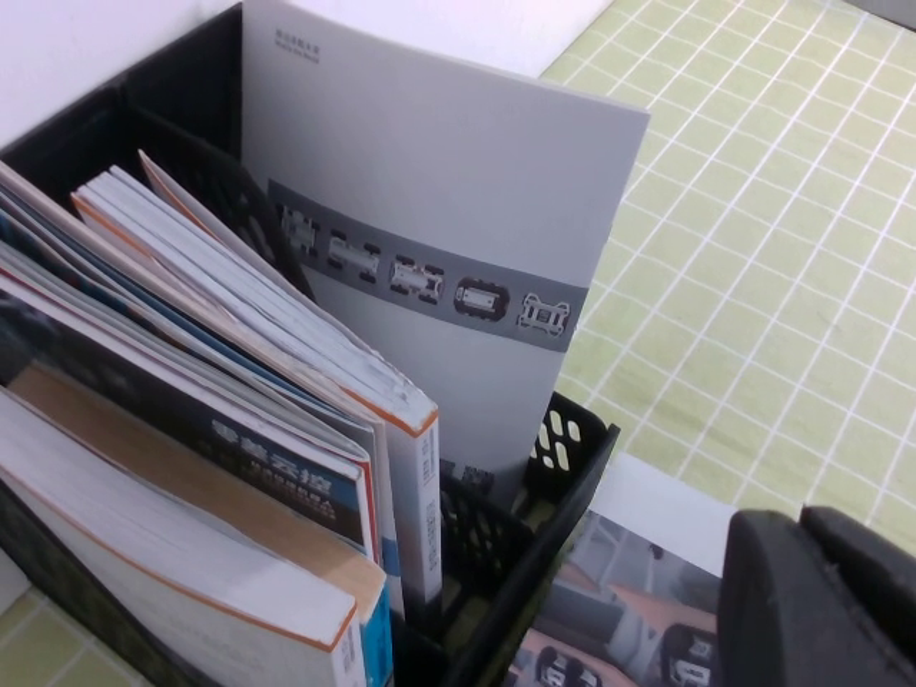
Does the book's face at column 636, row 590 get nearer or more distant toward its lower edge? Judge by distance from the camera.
nearer

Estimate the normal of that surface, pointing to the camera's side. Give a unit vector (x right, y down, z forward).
x=0.04, y=-0.60, z=-0.80

